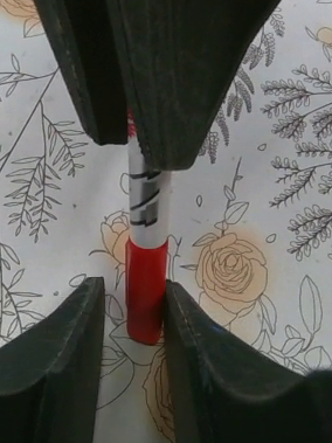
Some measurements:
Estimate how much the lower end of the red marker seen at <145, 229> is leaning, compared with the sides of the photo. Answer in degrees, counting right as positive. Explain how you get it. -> Ends: lower <148, 344>; upper <141, 113>
Result: 2
